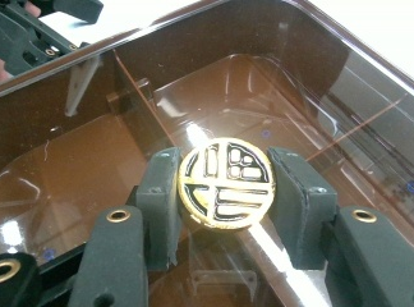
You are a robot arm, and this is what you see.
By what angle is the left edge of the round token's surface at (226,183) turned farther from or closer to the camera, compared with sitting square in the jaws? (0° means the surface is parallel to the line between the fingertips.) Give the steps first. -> Normal (right, down, forward): (-0.05, -0.37, -0.93)
Line between the fingertips: (1.00, 0.01, 0.03)
Result: 4° farther
